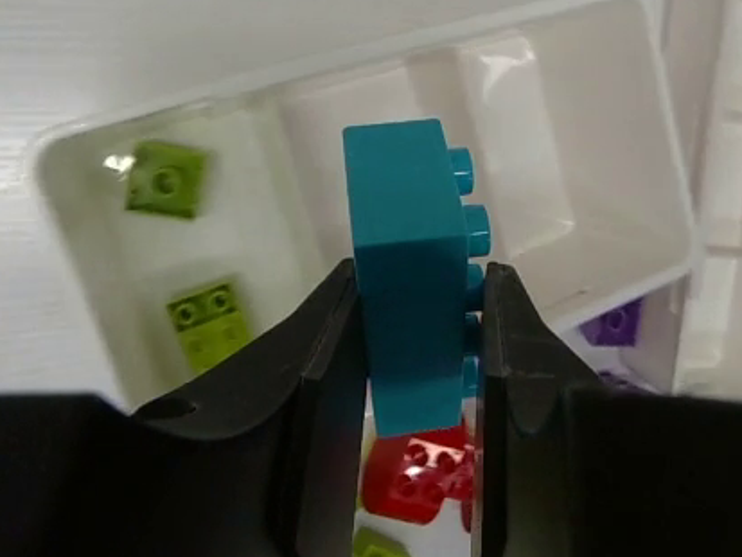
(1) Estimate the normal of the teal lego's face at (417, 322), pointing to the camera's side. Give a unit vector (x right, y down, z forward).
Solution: [0.08, 0.68, -0.73]
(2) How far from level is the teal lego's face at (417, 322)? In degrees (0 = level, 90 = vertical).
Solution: 34°
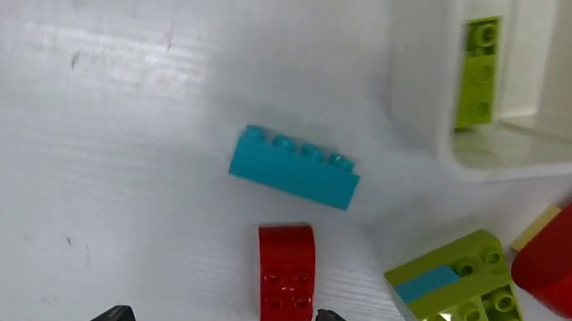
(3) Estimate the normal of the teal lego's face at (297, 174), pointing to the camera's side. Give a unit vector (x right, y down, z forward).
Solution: [0.09, 0.18, -0.98]
